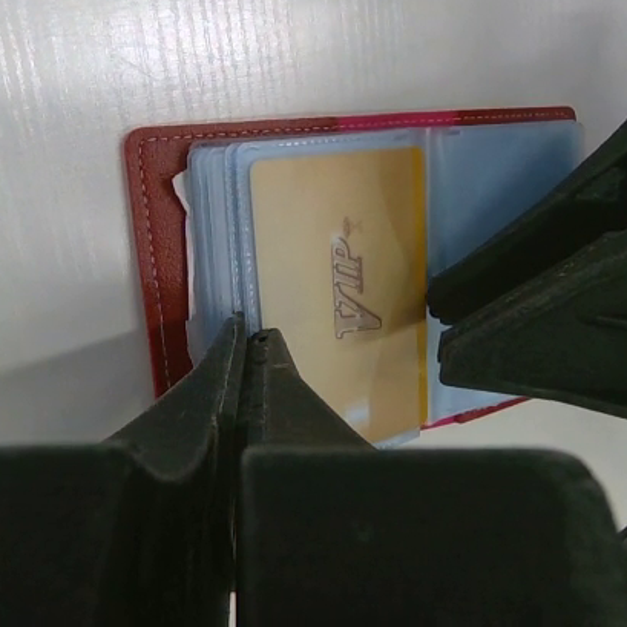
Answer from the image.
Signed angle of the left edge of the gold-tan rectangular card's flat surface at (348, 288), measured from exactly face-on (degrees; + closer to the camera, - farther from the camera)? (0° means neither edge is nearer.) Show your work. Normal (right, down, forward): (0.52, 0.22, -0.83)
Result: 35
